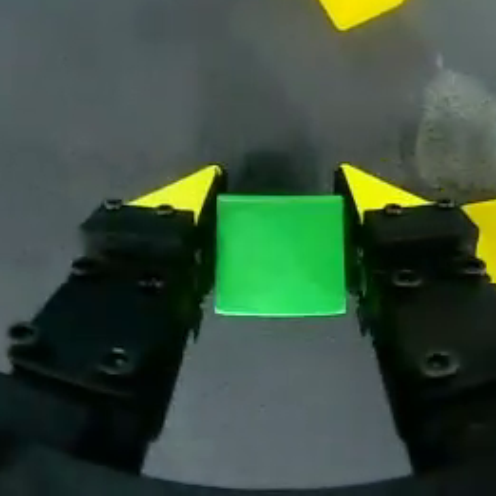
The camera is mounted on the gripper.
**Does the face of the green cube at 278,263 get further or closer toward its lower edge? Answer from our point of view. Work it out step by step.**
Normal (right, down, forward): x=-0.04, y=0.10, z=-0.99
Result: Further

